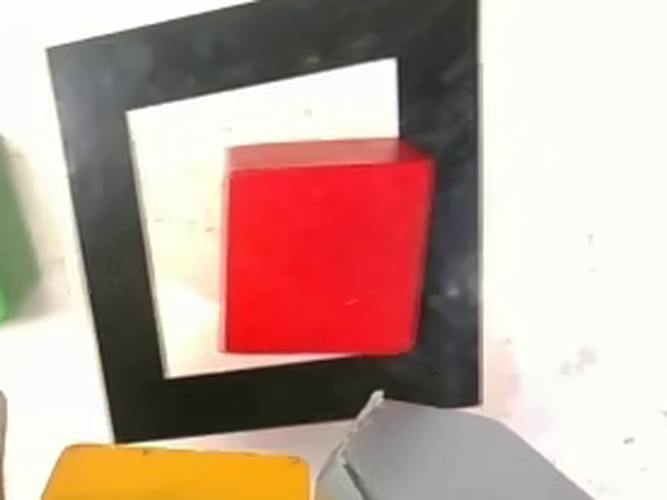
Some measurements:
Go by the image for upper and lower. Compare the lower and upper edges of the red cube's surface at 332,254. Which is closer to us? Upper
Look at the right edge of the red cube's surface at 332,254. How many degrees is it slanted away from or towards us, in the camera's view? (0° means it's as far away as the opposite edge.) Away by 5°
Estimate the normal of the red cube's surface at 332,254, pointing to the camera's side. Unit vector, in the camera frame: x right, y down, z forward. x=0.08, y=0.28, z=-0.96
